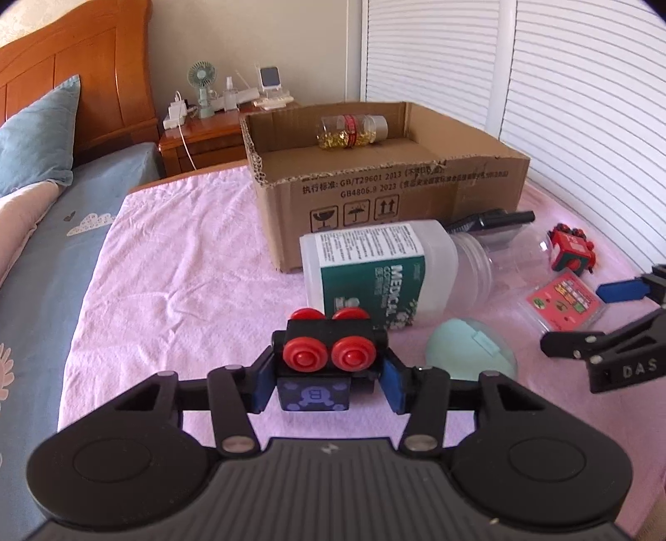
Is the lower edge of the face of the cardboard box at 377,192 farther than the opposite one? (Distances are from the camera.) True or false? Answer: true
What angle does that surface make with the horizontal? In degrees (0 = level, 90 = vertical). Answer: 90°
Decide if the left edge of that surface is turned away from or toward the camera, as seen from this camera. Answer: toward the camera
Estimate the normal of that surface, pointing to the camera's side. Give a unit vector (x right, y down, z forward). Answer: (0.34, 0.63, -0.70)
